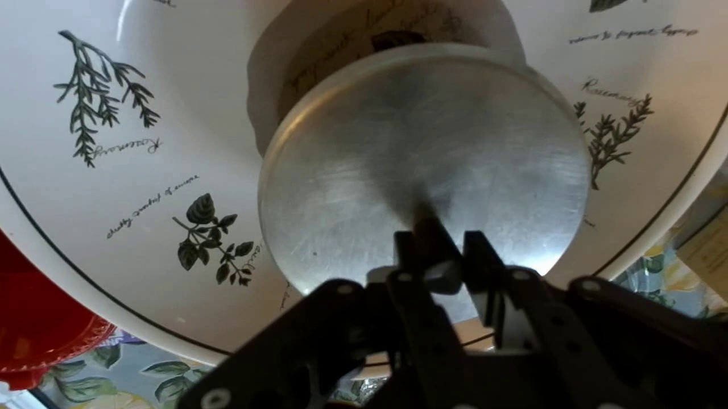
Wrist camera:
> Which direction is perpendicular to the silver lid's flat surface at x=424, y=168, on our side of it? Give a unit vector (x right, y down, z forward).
x=0.10, y=0.51, z=-0.85
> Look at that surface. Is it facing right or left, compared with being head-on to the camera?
Right
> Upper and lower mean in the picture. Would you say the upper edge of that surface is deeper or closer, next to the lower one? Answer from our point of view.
Closer
